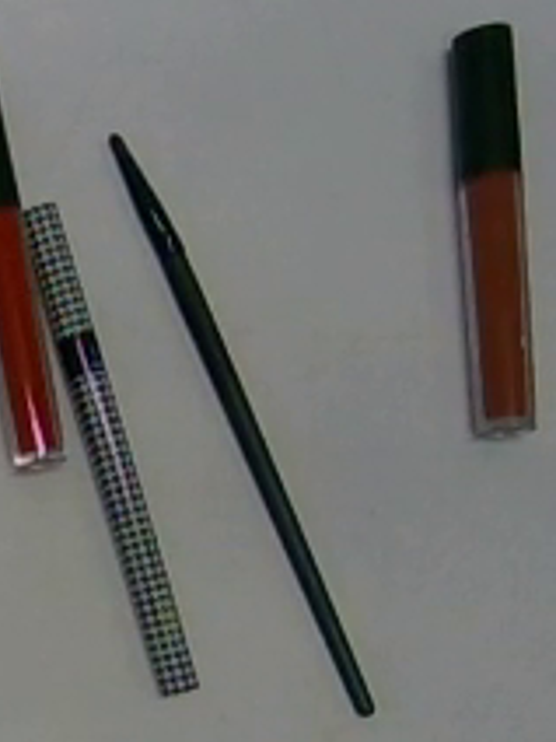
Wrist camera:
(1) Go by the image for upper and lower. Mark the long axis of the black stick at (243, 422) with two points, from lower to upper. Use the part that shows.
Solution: (368, 717) and (118, 132)
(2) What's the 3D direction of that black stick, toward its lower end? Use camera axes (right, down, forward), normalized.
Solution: (0.39, 0.92, -0.06)
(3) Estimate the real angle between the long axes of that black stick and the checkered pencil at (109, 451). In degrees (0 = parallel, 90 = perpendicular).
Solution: 6°
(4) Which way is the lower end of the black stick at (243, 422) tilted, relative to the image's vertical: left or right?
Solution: Right
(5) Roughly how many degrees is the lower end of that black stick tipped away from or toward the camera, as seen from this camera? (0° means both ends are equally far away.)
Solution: Toward the camera by 2°
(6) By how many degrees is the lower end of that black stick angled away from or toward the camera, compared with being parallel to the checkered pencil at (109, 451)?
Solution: Away from the camera by 2°
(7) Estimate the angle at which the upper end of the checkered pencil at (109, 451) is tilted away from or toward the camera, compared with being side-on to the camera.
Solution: Away from the camera by 4°
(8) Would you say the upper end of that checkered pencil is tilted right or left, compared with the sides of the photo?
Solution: Left
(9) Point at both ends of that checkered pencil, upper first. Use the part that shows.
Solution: (37, 205) and (179, 694)
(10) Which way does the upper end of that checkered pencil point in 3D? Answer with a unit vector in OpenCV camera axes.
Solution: (-0.29, -0.95, 0.09)
